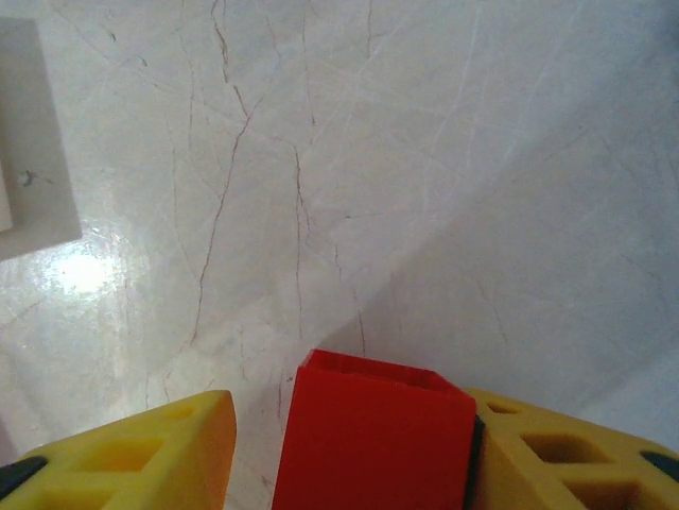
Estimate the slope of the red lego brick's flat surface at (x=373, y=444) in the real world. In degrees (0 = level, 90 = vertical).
1 deg

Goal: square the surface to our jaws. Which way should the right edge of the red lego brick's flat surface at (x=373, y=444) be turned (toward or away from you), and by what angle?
turn it away from me by 1 deg

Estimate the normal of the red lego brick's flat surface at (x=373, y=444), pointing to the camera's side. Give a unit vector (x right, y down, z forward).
[-0.02, -0.12, -0.99]

